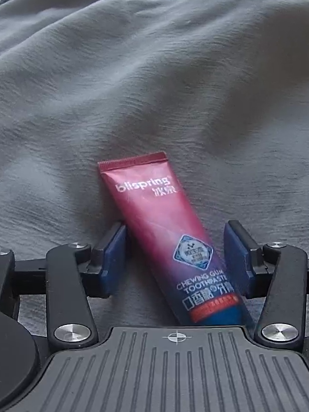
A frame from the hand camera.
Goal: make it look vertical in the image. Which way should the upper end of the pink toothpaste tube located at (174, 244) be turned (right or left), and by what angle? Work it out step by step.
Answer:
Ends: upper (124, 149); lower (226, 338)
Result: Turn it right by 28°.
